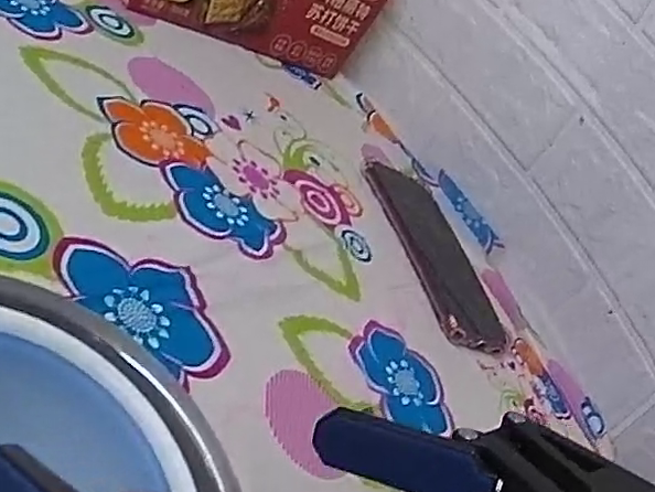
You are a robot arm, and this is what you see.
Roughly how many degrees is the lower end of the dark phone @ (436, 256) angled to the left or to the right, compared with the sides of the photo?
28 degrees right

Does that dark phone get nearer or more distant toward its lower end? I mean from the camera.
nearer

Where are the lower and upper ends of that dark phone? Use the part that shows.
(488, 360) and (378, 156)

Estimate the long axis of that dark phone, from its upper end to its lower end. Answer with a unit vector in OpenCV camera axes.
[0.39, 0.73, -0.55]

